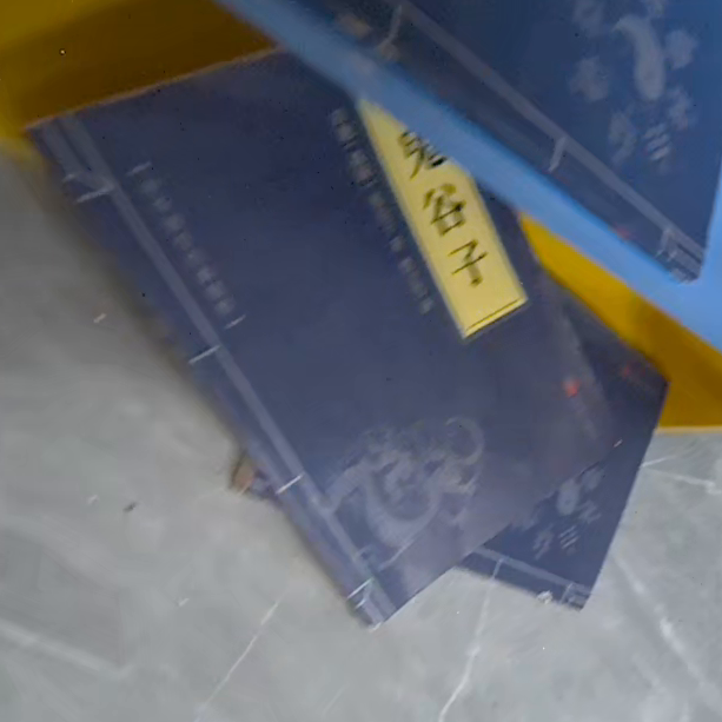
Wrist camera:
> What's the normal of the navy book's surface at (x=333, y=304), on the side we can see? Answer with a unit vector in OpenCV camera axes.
x=0.45, y=0.11, z=-0.89
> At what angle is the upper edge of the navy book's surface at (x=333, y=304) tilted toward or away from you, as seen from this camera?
4 deg toward
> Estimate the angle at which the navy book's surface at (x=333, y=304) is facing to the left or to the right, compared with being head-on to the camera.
26 deg right
